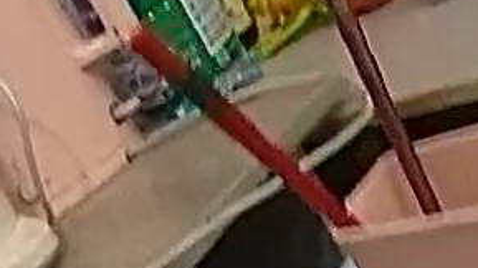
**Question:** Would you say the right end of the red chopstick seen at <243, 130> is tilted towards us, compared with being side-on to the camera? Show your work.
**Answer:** Ends: right <356, 229>; left <131, 31>
Axis, left to right (right, down, forward): x=0.71, y=0.61, z=0.35
Result: No.

